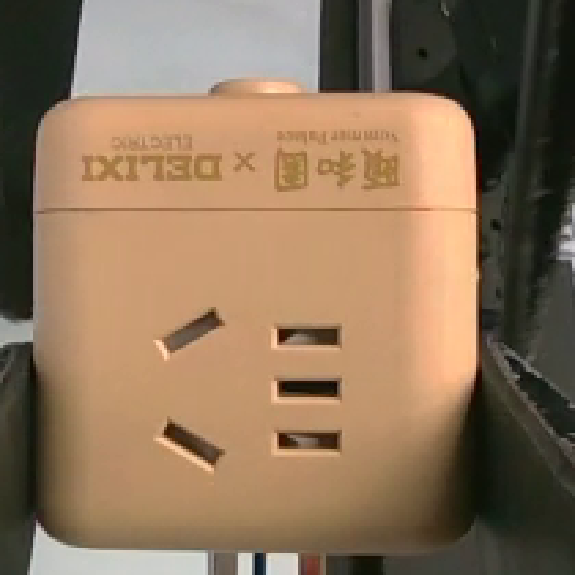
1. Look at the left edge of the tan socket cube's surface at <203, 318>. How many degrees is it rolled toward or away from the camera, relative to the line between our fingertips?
3 deg away
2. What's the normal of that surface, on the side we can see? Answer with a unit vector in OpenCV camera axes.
[-0.04, -0.02, -1.00]
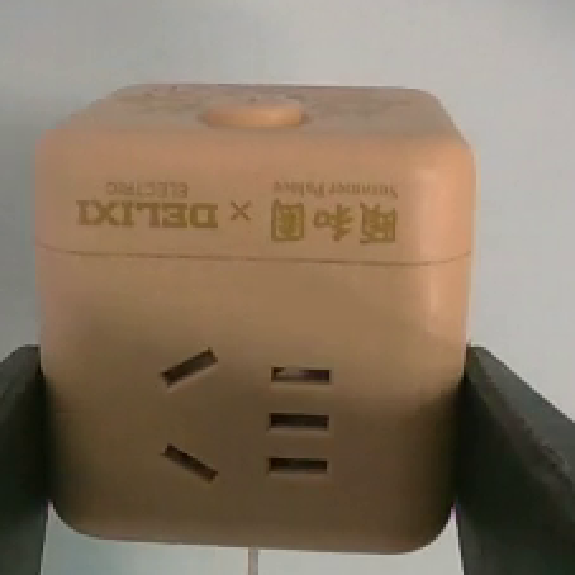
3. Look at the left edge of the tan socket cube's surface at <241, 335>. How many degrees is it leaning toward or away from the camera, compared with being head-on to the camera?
4 deg away
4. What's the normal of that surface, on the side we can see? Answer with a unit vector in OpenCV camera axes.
[-0.03, 0.20, -0.98]
